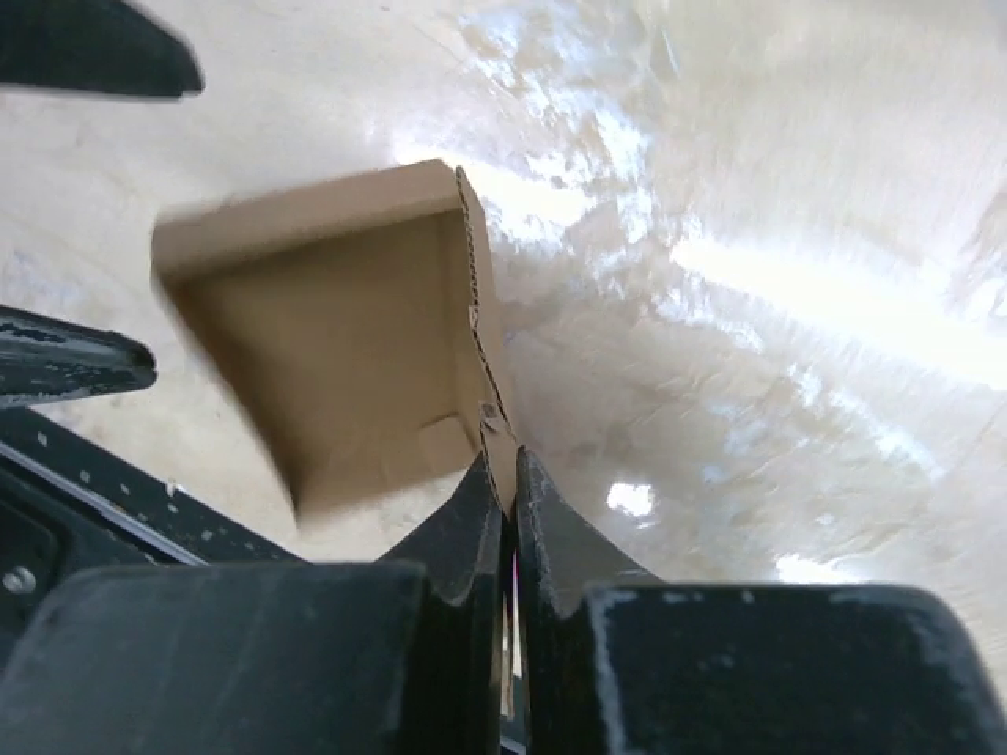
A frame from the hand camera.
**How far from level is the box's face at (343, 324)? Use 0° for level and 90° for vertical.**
66°

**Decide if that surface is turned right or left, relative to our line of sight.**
Right

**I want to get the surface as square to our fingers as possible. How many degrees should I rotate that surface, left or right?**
Turn it 27° left

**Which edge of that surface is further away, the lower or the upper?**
The lower edge

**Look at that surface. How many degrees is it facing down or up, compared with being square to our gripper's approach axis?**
6° down

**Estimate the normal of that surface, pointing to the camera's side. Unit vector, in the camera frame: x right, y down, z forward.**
[0.44, 0.73, -0.52]

